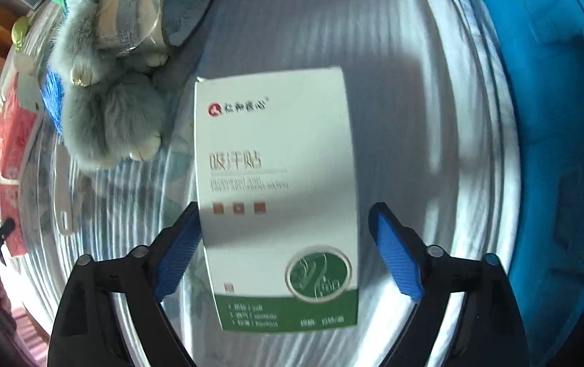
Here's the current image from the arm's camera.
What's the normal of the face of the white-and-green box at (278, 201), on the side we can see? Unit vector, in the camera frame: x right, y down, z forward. (0.00, 0.02, -1.00)
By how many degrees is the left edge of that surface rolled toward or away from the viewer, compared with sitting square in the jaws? 1 deg away from the viewer.
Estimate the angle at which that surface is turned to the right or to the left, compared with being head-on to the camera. 4 deg to the left.
